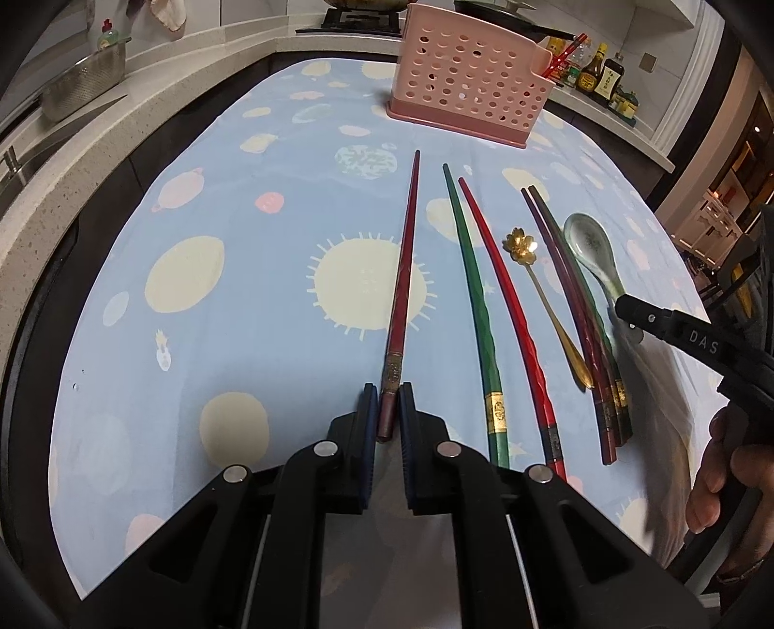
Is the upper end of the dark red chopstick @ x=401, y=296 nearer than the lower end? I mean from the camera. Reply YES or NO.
NO
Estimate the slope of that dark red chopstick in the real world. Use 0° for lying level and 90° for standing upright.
1°.
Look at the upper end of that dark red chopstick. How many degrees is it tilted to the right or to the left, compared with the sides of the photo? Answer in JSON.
{"direction": "right", "degrees": 7}
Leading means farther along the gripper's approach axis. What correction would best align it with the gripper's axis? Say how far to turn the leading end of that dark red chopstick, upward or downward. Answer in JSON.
{"turn": "down", "degrees": 42}
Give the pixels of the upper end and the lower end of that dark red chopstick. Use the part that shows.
x=417, y=150 and x=383, y=442
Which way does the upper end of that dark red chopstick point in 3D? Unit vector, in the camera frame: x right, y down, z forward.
x=0.12, y=-0.84, z=0.53
